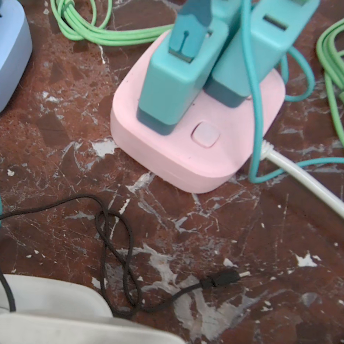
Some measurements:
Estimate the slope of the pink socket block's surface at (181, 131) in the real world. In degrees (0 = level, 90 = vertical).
1°
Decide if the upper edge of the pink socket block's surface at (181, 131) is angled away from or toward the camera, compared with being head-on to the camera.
away
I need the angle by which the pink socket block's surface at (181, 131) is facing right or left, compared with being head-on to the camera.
right by 19°
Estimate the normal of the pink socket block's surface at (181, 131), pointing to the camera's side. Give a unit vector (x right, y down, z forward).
[0.26, -0.41, -0.87]
